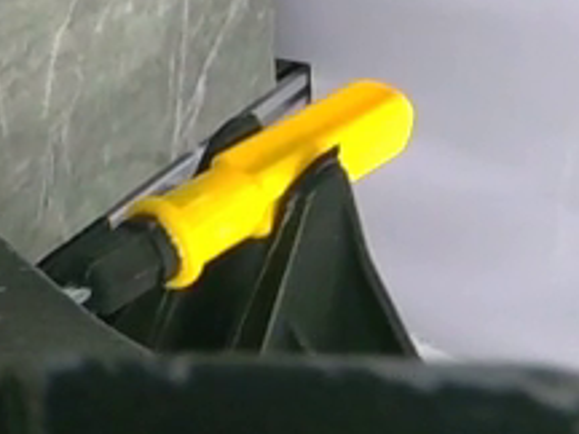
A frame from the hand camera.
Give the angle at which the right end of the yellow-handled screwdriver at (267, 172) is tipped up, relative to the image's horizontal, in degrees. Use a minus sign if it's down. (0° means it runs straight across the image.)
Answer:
32
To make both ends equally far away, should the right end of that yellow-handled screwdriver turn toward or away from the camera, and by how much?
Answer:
Turn it 44° toward the camera
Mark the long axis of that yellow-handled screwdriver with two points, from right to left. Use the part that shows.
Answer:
(400, 90) and (141, 250)
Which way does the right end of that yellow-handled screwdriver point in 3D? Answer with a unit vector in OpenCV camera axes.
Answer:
(0.60, -0.43, 0.68)
